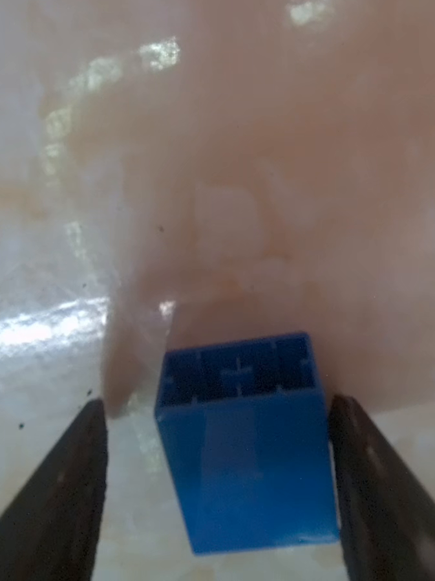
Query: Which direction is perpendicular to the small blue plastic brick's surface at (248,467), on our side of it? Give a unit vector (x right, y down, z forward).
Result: x=-0.01, y=0.49, z=-0.87
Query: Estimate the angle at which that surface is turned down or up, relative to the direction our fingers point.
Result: Up by 12°
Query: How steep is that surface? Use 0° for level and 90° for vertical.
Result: 5°
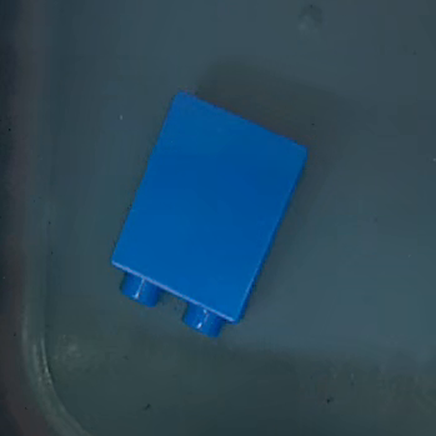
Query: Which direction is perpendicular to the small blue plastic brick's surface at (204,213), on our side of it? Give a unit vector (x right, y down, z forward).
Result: x=-0.07, y=-0.10, z=-0.99
